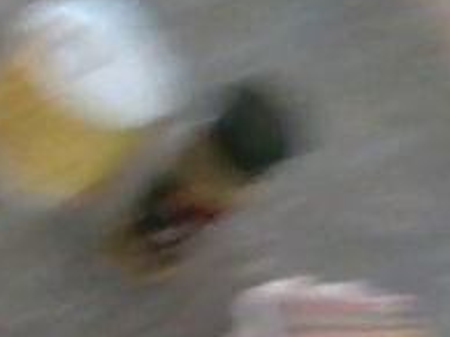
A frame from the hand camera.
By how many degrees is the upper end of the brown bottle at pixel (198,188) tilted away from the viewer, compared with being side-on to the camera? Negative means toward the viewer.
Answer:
-36
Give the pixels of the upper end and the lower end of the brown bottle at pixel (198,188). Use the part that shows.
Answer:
(280,102) and (121,270)
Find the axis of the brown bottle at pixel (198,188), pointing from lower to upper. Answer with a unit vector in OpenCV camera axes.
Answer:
(0.57, -0.60, -0.55)
